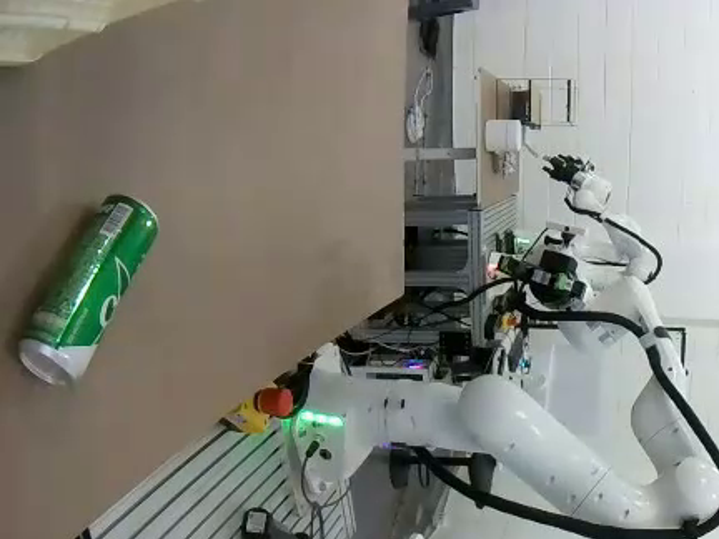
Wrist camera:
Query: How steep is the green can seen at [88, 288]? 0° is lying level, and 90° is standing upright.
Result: 1 degree
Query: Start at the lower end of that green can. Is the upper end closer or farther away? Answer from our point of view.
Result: Farther away
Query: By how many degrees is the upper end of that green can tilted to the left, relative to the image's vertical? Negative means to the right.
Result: -28
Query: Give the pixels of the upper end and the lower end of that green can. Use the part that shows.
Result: [140, 201] and [43, 380]
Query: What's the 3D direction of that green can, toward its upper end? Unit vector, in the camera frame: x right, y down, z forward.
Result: x=0.27, y=-0.75, z=0.60
